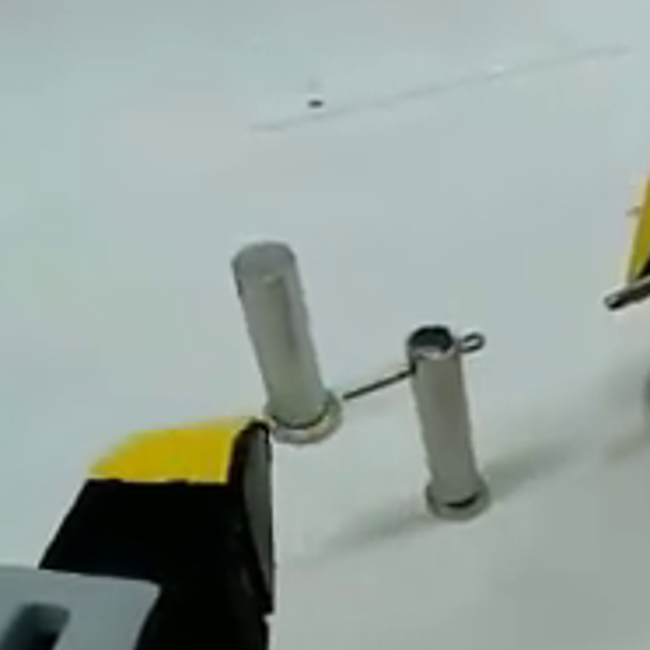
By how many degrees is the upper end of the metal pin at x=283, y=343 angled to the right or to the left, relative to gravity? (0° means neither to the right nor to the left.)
0 deg.
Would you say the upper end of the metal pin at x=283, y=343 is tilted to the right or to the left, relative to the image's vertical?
Left.
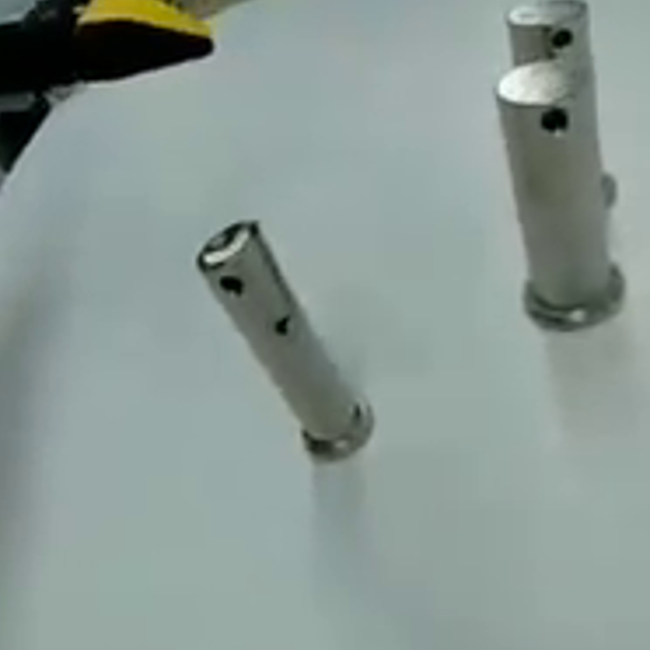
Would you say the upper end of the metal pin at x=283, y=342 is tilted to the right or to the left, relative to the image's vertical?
Left.
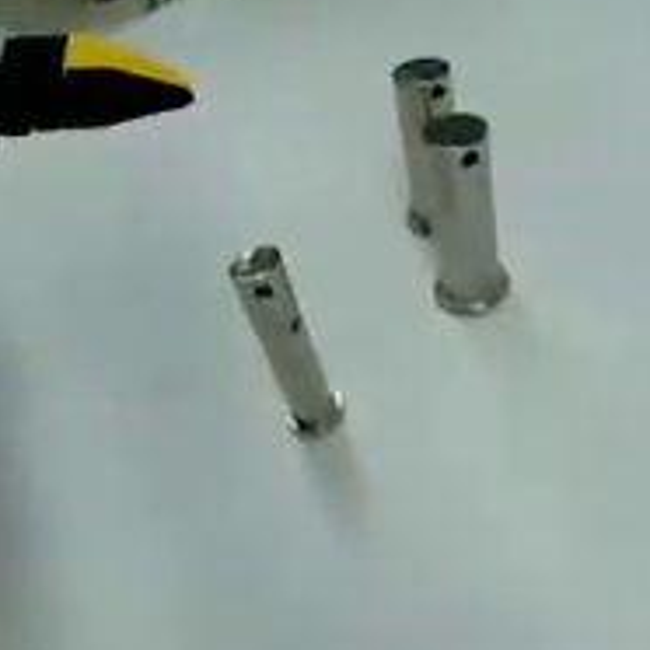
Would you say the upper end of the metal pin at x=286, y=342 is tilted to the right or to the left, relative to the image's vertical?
Left.
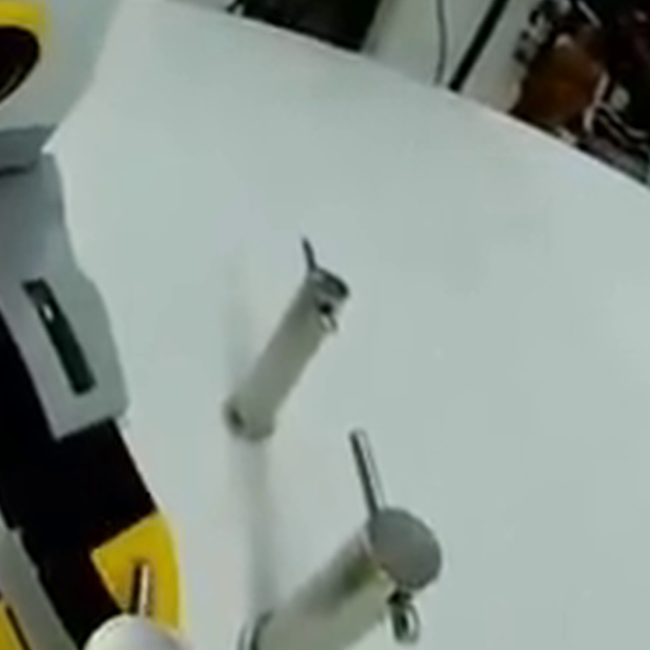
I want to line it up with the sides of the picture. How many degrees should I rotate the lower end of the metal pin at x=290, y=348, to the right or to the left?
Turn it 32 deg right.
